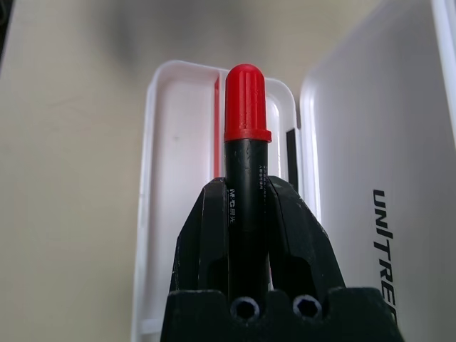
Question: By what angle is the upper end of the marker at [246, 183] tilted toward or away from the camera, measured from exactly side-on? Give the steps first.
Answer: Ends: upper [242, 64]; lower [249, 305]
Axis, lower to upper (right, down, forward): [-0.02, -0.99, 0.12]
Result: 5 deg away

